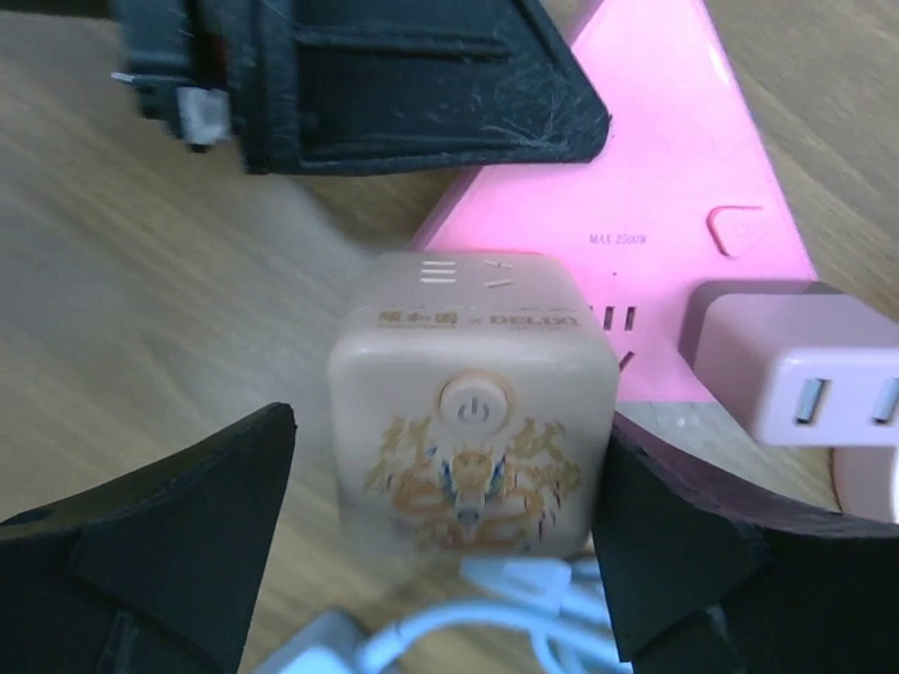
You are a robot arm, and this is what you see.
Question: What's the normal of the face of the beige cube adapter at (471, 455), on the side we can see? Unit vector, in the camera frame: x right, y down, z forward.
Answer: [0.00, 0.39, -0.92]

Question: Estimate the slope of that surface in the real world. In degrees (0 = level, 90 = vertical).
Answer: 16°

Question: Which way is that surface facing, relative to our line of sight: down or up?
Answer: Down

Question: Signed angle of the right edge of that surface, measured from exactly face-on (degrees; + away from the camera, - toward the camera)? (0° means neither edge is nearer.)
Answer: 3

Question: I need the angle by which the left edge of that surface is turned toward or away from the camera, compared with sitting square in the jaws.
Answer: Toward the camera by 1°

